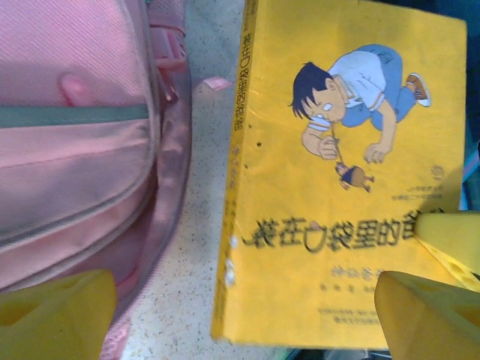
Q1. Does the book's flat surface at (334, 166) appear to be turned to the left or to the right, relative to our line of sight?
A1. To the right

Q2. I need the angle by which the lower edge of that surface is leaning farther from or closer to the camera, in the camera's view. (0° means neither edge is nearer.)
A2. 9° closer to the camera

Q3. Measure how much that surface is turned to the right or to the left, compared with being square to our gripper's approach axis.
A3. 14° to the right

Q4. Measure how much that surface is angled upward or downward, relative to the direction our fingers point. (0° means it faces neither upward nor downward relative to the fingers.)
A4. 32° upward

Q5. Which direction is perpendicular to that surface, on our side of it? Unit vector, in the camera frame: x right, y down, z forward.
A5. (0.19, -0.09, -0.98)

